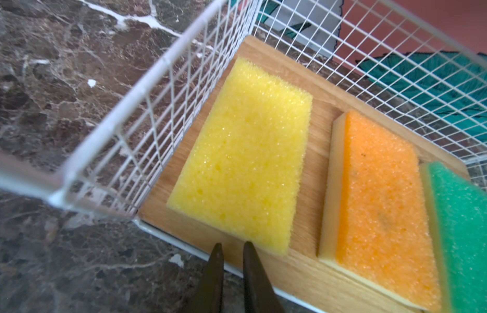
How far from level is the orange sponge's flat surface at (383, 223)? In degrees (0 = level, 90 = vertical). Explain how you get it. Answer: Normal (right, down, forward): x=0.32, y=-0.37, z=-0.87
Up: x=0.31, y=-0.36, z=-0.88
Result: 1°
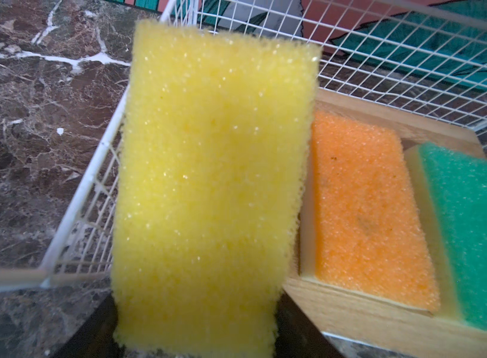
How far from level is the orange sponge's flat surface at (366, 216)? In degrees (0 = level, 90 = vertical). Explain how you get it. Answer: Normal (right, down, forward): x=0.30, y=-0.40, z=-0.87
Up: x=0.30, y=-0.38, z=-0.87
Result: 2°
